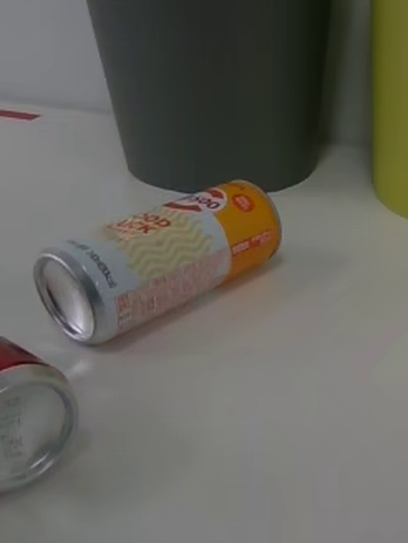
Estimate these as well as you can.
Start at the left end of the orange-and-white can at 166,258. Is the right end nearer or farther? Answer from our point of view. Farther.
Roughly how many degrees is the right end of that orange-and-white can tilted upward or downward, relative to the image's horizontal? Upward by 24 degrees.
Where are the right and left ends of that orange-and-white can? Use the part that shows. 275,209 and 48,312
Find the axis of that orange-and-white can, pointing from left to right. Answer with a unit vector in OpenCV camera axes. (0.73, -0.38, 0.57)
